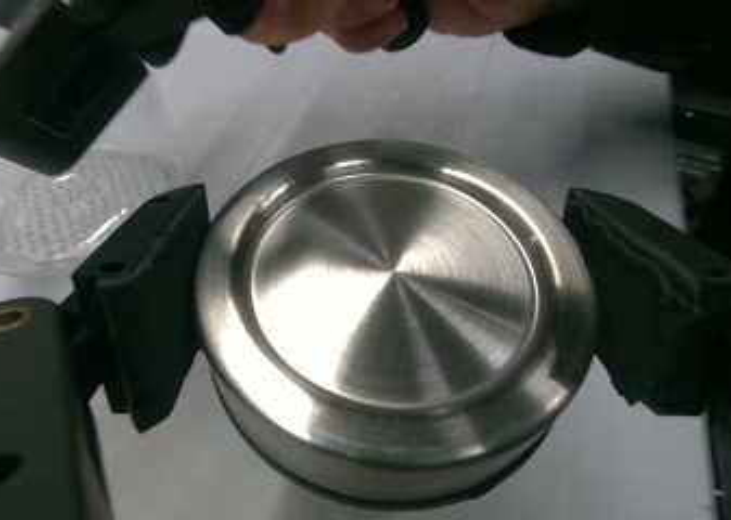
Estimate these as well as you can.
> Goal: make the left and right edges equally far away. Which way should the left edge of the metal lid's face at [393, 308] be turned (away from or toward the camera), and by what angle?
Turn it 6° away from the camera.
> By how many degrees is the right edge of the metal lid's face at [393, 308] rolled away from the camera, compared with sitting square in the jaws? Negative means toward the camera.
1
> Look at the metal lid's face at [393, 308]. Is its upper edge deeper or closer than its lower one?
Deeper.
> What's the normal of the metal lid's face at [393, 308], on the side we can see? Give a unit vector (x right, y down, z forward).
x=0.04, y=-0.55, z=-0.84
